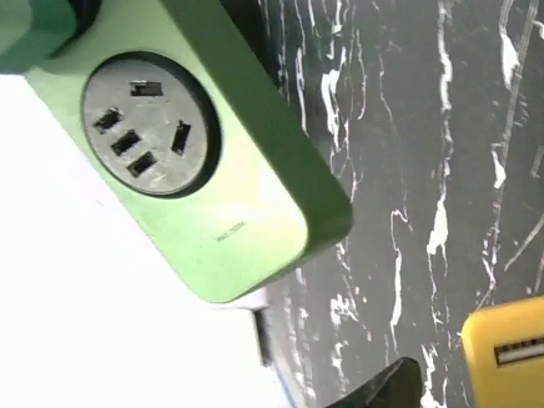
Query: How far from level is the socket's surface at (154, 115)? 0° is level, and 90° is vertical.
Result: 46 deg.
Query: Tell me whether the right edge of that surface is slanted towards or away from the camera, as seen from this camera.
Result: Towards the camera.
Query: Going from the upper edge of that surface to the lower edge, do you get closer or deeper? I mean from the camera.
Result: Deeper.
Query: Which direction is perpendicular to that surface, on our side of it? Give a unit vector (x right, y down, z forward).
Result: [-0.53, 0.23, -0.82]
